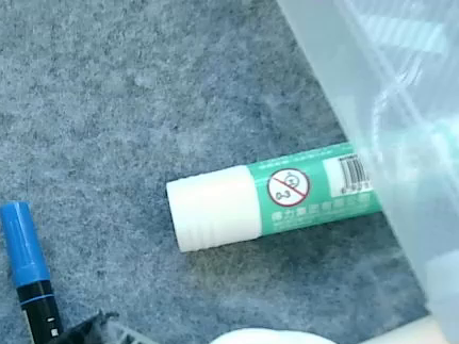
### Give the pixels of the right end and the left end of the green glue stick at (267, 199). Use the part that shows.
(373, 174) and (173, 221)

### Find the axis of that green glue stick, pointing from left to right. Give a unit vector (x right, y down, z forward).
x=0.97, y=-0.22, z=0.10

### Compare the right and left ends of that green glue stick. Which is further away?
the right end

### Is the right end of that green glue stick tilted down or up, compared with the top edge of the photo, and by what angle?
13 degrees up

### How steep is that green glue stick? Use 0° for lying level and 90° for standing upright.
3 degrees

